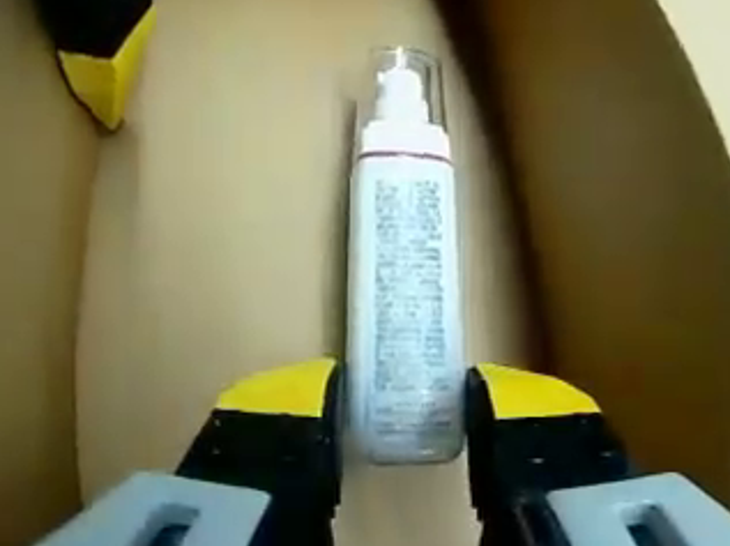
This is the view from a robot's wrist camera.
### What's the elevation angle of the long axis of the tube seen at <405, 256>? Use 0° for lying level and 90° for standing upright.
1°

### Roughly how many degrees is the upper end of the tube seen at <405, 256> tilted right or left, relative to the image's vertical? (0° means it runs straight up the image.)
left by 1°

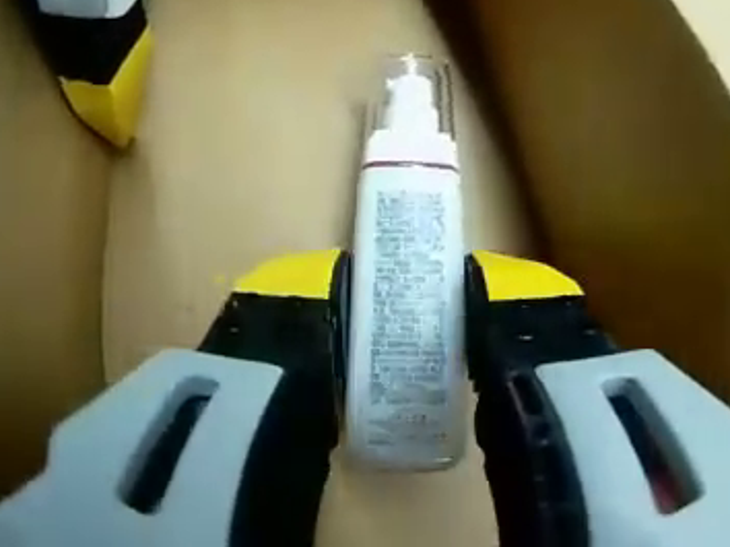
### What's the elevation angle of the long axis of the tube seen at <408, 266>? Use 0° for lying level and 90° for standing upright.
5°

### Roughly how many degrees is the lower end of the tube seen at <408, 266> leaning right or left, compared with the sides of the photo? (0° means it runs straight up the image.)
left by 2°

